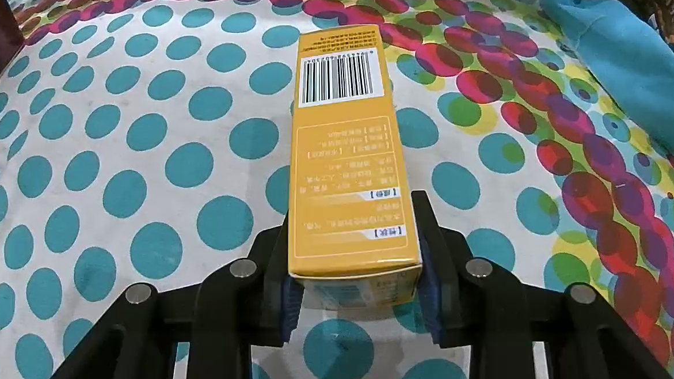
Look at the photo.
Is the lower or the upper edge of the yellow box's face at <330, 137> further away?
upper
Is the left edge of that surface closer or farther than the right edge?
farther
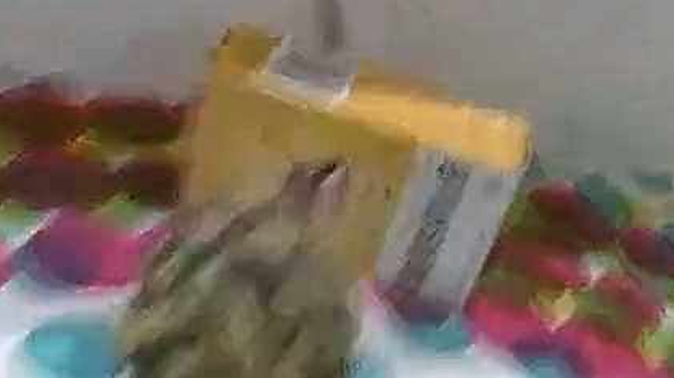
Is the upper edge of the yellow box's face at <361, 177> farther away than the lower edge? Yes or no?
no
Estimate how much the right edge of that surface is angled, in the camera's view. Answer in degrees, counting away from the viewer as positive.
-13
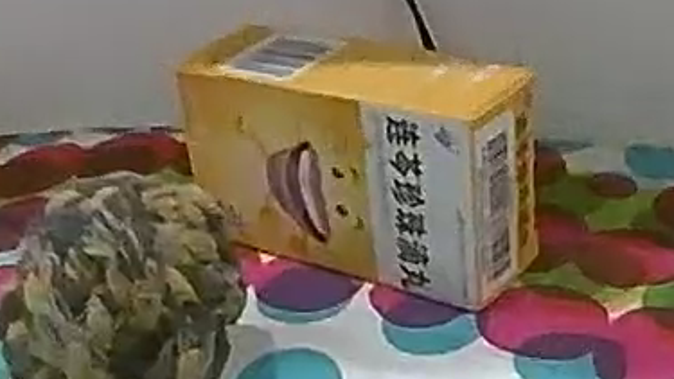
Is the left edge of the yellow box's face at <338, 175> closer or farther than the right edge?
farther
